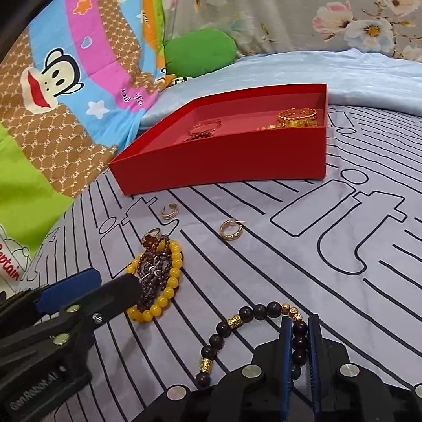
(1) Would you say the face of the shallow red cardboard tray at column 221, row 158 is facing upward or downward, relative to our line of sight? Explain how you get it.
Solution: Normal (right, down, forward): [-0.32, 0.68, -0.66]
Result: Down
